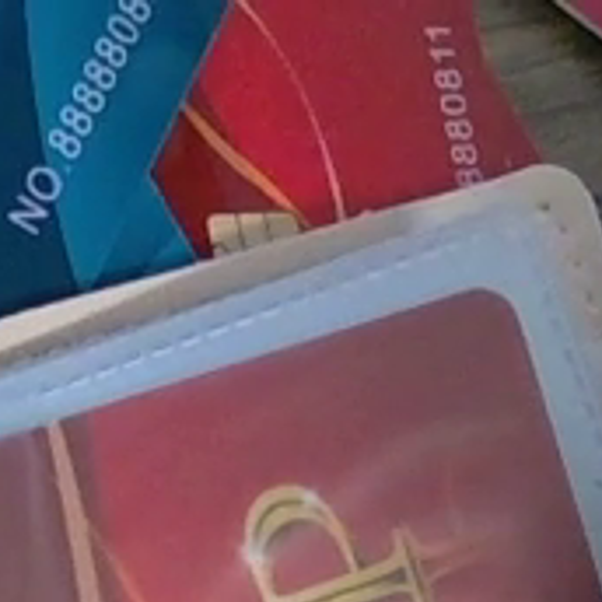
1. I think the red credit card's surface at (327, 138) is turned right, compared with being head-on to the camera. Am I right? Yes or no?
yes
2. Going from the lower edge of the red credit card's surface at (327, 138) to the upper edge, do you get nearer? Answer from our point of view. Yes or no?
no
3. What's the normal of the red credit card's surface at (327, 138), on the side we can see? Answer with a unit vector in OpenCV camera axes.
(0.45, -0.39, -0.81)
